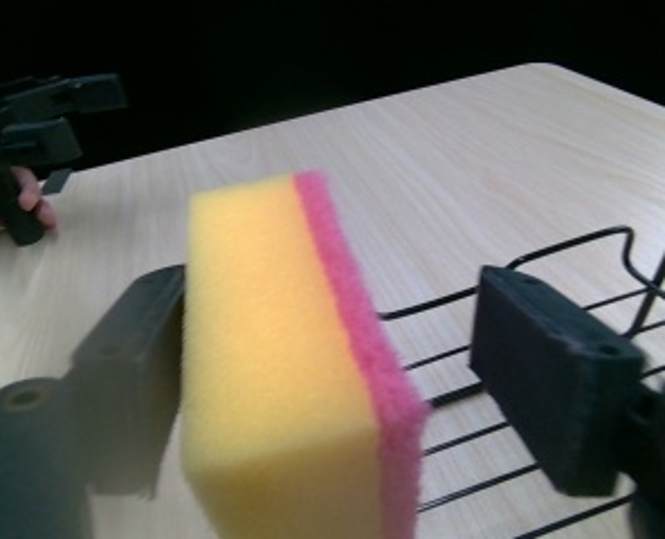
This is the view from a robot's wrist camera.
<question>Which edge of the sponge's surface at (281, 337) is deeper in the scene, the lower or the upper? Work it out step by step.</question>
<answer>Normal (right, down, forward): [-0.09, -0.77, -0.63]
Result: Upper.</answer>
